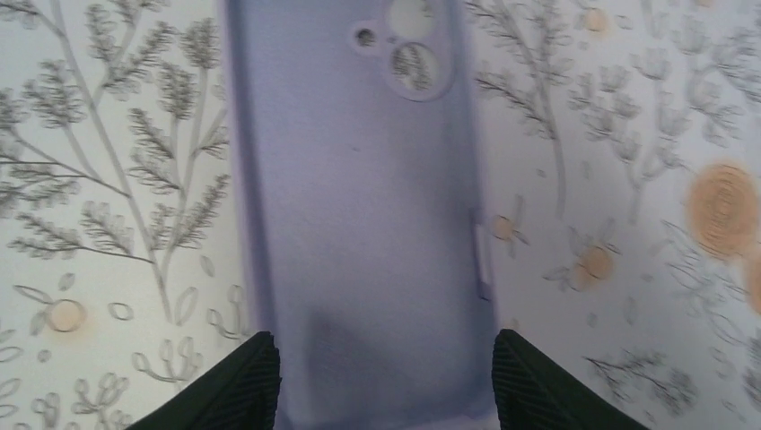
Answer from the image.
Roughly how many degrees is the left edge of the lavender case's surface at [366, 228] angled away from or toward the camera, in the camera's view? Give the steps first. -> Normal (right, down, forward): x=0.19, y=-0.01, z=-0.98
Result: toward by 9 deg
